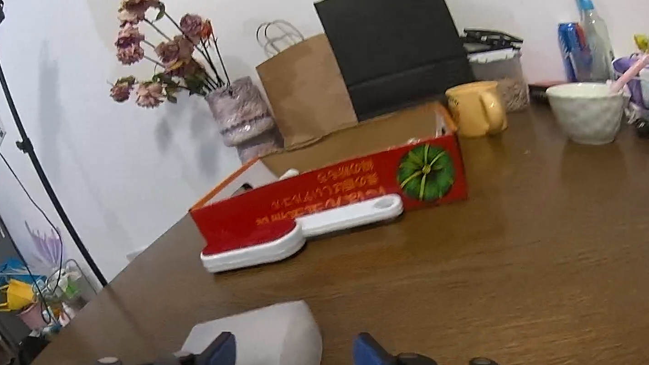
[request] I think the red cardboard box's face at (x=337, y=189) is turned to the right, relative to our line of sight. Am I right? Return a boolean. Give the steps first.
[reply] Normal (right, down, forward): x=-0.21, y=0.37, z=-0.91
Result: false
